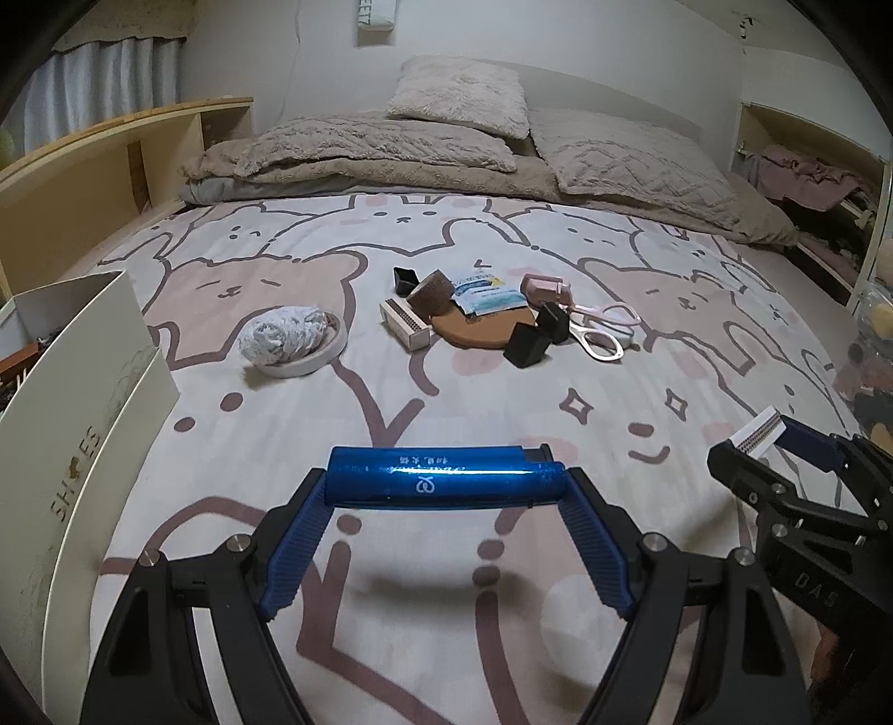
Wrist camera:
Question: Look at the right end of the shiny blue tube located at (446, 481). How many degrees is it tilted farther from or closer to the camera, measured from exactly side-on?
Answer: 2° farther

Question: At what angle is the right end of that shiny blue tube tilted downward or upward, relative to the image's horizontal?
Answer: 0°

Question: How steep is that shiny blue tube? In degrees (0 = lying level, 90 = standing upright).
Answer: 1°

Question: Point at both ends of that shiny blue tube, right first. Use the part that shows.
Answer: (567, 477) and (325, 476)

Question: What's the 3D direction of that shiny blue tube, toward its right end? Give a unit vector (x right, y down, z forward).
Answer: (1.00, 0.02, 0.03)

